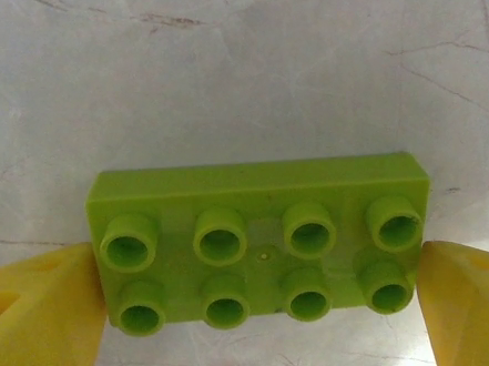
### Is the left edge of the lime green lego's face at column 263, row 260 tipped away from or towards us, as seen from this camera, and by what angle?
towards us by 7°

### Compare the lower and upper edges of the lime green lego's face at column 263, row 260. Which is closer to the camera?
the upper edge

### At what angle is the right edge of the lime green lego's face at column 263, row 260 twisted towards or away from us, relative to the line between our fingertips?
away from us by 5°

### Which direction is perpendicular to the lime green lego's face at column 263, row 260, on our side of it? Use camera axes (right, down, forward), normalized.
(0.05, 0.52, -0.85)

